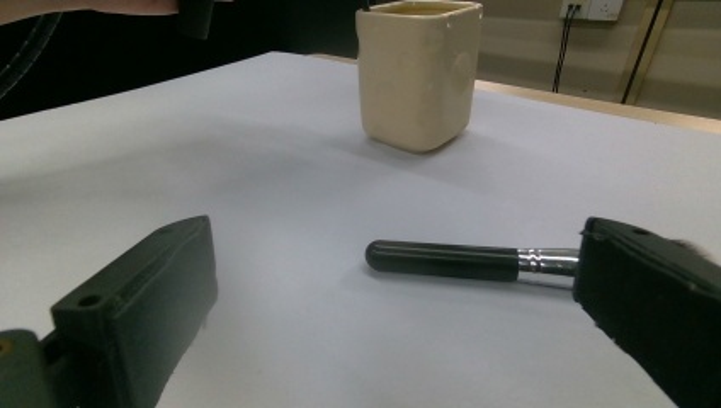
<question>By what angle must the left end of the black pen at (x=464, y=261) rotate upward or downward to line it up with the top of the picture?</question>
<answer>Turn it downward by 3°.</answer>
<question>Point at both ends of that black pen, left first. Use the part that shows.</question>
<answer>(x=366, y=256) and (x=577, y=266)</answer>
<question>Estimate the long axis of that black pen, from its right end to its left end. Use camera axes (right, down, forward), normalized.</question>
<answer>(-0.98, -0.02, 0.20)</answer>
